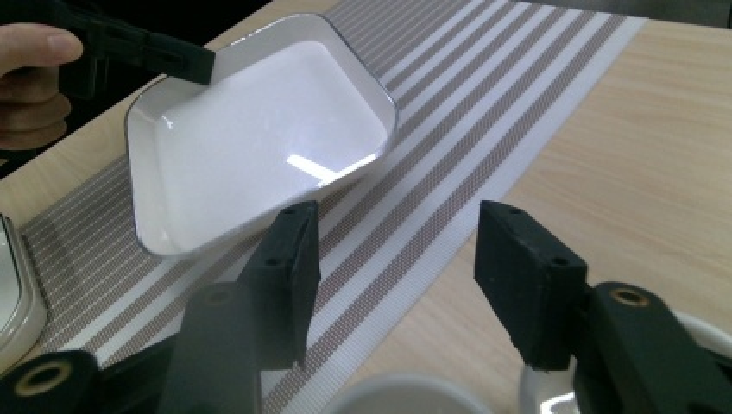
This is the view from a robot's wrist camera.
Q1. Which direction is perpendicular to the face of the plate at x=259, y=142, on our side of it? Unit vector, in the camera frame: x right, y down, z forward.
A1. (-0.22, -0.43, -0.87)

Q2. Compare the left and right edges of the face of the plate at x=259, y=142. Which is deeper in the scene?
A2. the left edge

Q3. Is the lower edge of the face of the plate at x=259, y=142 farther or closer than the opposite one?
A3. closer

